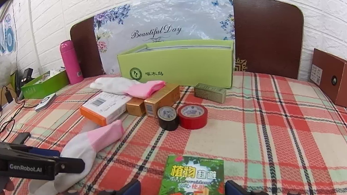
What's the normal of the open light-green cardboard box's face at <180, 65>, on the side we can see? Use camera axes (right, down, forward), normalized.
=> (-0.33, 0.47, -0.82)
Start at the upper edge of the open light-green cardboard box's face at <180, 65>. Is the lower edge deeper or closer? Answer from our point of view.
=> deeper
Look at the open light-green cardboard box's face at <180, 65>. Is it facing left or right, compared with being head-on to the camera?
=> left
